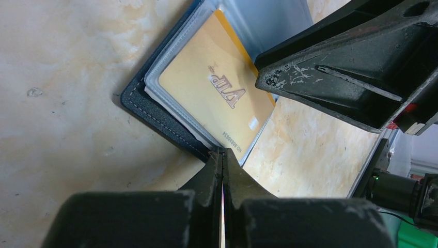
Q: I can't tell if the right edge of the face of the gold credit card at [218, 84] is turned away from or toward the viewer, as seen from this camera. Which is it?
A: away from the viewer
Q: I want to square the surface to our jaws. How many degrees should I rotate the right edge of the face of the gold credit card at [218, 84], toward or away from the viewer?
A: turn it 38° toward the viewer
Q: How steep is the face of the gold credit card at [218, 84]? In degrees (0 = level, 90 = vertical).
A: 2°
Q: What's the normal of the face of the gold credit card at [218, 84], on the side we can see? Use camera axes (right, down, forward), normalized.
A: (0.61, 0.16, -0.78)
